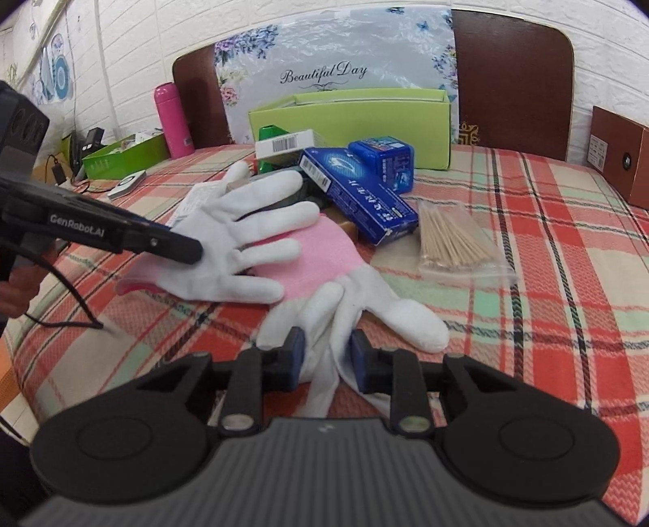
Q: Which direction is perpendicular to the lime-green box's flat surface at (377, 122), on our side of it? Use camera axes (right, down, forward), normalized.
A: x=-0.33, y=0.65, z=-0.69
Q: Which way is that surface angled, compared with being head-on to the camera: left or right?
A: left
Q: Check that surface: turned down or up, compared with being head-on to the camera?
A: down
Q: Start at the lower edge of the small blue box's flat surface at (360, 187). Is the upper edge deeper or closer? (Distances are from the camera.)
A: deeper
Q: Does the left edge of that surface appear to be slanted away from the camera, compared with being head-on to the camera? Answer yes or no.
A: no
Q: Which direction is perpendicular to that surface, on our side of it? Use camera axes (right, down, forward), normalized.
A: x=0.32, y=-0.62, z=-0.71
